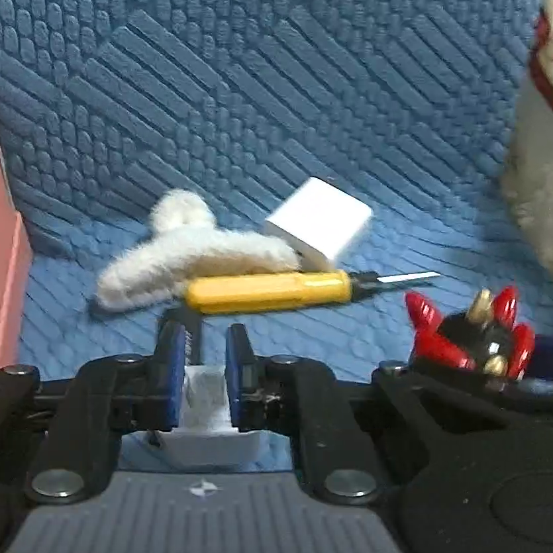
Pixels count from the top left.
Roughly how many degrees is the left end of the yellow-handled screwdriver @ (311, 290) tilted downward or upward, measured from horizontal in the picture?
down by 5°
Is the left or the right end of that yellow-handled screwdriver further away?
right
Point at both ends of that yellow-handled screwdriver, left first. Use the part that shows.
(183, 300) and (438, 276)
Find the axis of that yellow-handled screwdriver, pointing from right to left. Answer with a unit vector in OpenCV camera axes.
(-0.96, 0.07, -0.26)
